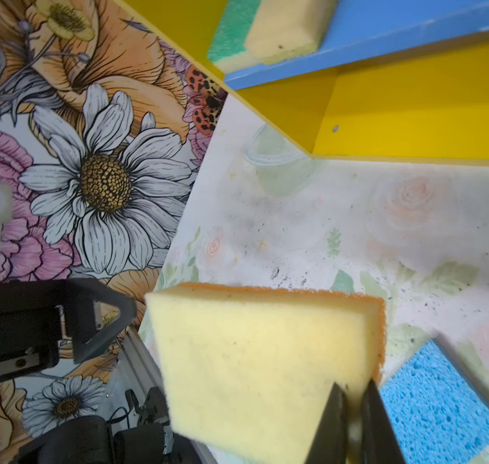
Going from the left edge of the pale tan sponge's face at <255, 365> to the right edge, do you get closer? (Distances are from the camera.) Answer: Yep.
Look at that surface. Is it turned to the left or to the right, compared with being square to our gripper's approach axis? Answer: Left.
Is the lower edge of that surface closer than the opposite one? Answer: Nope.
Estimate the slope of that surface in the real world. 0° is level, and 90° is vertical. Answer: 28 degrees.
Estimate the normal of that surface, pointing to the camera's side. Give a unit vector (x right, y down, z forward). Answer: (-0.69, 0.15, -0.71)
